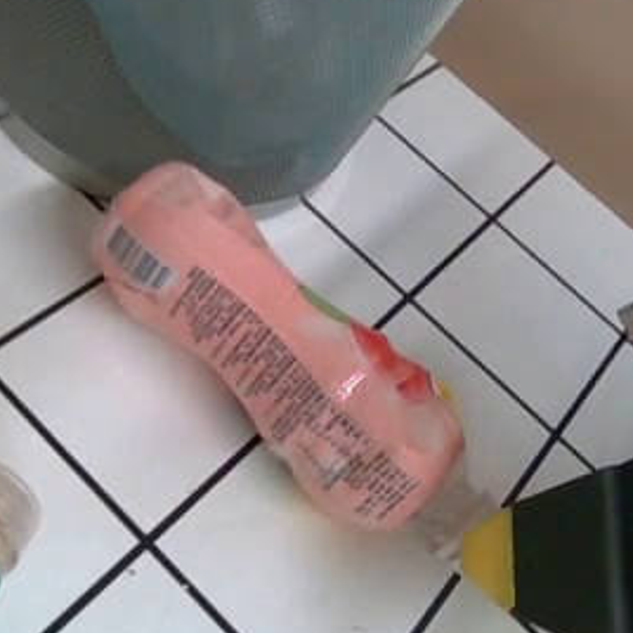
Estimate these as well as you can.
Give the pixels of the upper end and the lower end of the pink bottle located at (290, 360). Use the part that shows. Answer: (126, 187) and (462, 541)
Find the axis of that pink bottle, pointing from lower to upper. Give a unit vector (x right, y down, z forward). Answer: (-0.69, -0.71, 0.11)
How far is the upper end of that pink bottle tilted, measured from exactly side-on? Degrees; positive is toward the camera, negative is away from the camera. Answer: -6
